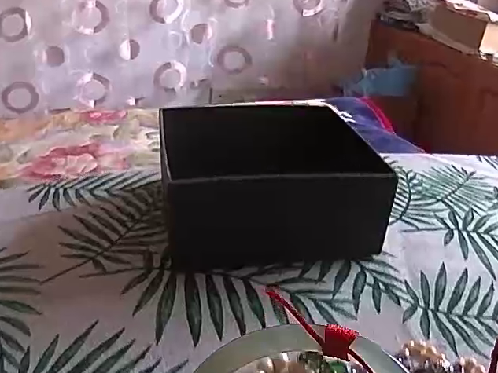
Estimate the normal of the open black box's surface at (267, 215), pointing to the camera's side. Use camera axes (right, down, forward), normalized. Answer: x=0.17, y=0.47, z=-0.86
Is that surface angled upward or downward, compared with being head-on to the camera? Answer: downward
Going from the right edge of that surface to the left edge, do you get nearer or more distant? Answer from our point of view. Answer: nearer
